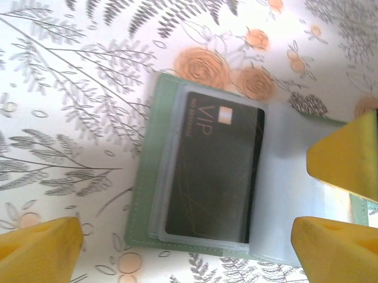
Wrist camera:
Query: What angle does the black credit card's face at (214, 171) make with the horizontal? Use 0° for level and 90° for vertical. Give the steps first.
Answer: Normal (right, down, forward): [0.13, -0.22, -0.97]
Up: [0.18, -0.24, -0.95]
Result: 3°
